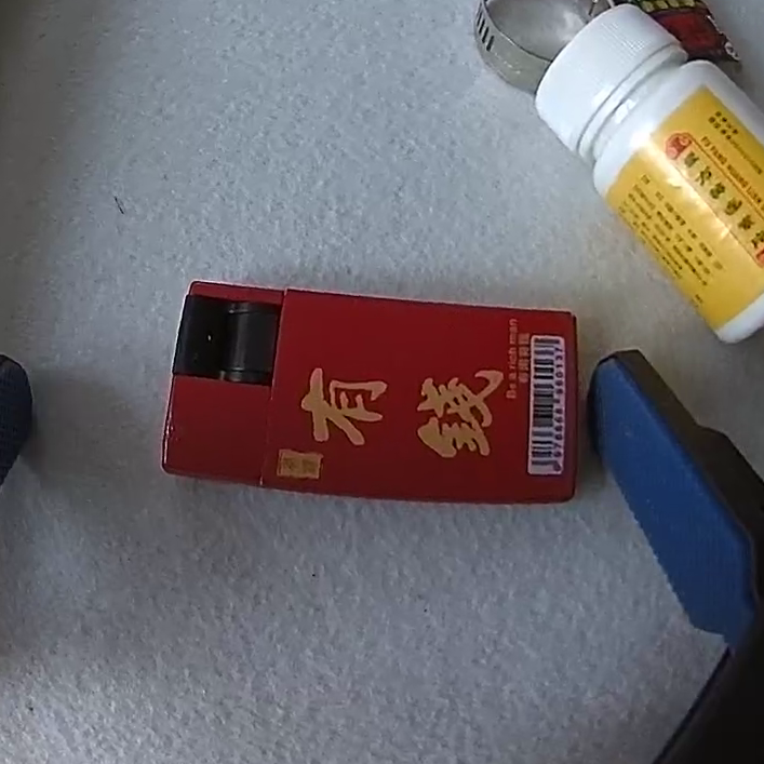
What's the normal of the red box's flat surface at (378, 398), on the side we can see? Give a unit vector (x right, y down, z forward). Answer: [0.10, -0.17, -0.98]
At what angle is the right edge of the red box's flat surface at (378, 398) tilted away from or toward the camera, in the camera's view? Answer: 5° away
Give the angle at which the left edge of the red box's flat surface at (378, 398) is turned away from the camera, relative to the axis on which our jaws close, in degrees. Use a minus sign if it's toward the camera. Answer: 1
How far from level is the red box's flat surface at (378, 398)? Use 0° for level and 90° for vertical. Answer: 1°
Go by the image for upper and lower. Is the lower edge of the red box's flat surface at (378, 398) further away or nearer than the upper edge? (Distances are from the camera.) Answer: nearer
